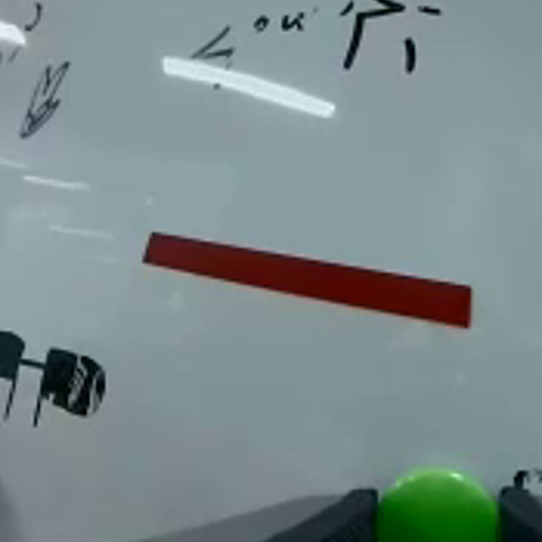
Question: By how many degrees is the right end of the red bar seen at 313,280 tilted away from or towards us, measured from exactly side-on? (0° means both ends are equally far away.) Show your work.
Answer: Ends: right 472,308; left 146,248
Axis, left to right (right, down, forward): x=0.84, y=0.16, z=-0.52
Result: 30 degrees towards us

